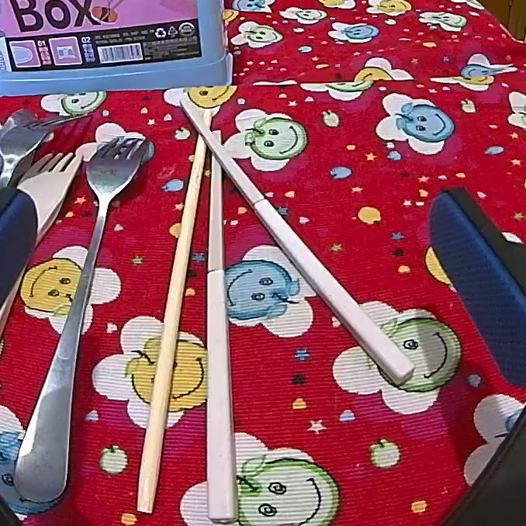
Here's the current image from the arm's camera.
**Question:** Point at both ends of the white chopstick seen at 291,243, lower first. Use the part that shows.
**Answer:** 408,380 and 179,99

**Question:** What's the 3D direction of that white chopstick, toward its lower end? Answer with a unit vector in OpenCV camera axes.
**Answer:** x=0.48, y=0.68, z=-0.55

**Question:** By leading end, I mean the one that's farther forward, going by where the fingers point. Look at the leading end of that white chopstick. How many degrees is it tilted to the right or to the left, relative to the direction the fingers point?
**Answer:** left by 26°

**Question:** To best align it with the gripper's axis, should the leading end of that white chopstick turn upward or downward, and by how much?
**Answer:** turn it down by 10°

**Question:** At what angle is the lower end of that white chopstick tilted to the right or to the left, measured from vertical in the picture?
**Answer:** right by 39°

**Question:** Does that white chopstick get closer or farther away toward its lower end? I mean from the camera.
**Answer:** closer

